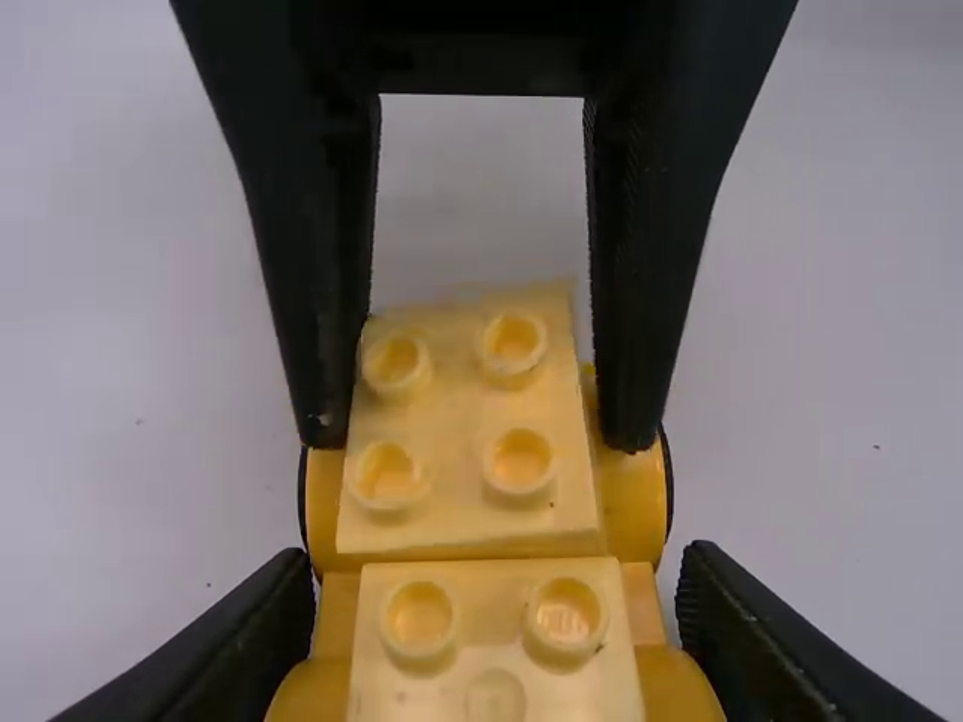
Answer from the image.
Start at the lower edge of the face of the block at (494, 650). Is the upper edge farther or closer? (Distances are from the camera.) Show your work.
Normal (right, down, forward): (-0.06, -0.59, -0.80)
Result: farther
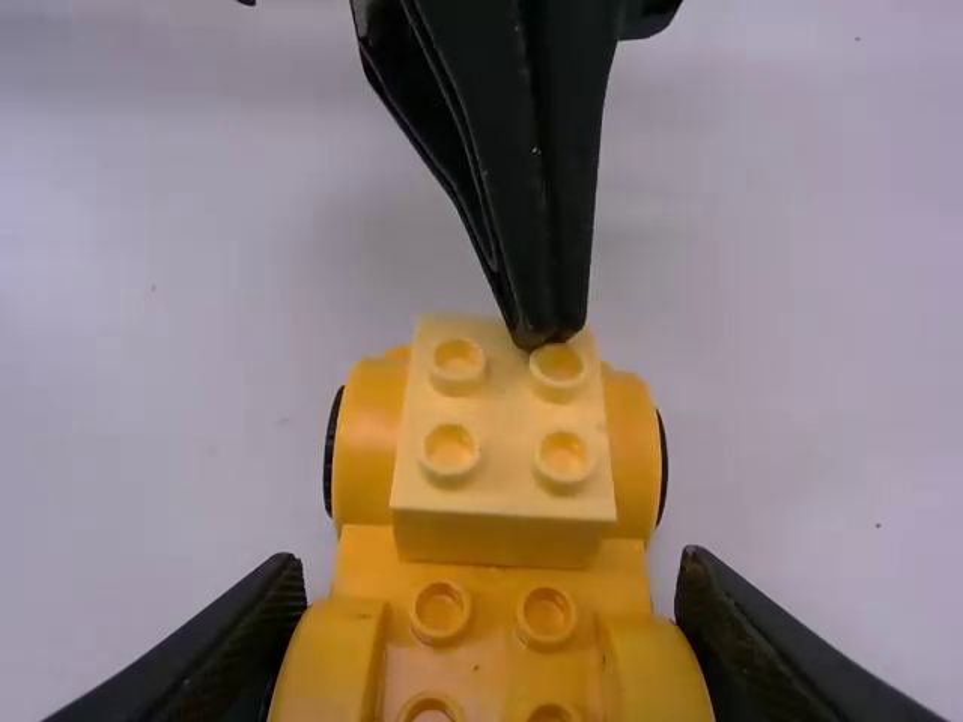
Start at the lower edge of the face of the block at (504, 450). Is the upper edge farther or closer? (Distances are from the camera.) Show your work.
Normal (right, down, forward): (0.03, -0.51, -0.86)
Result: farther
